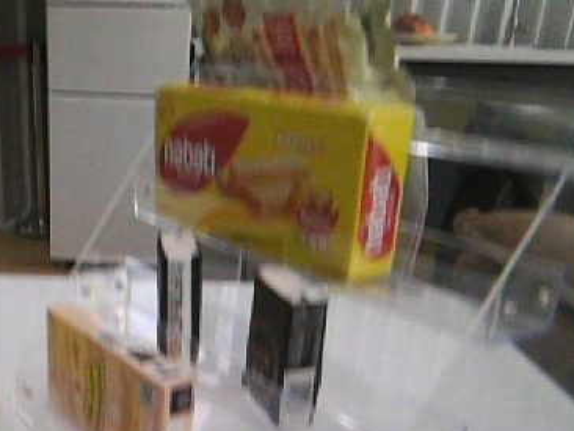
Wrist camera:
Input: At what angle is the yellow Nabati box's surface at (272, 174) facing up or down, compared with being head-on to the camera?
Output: 7° down
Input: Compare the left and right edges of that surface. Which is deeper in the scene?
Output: left
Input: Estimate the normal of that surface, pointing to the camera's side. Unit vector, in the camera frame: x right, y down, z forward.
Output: x=-0.71, y=0.12, z=-0.69
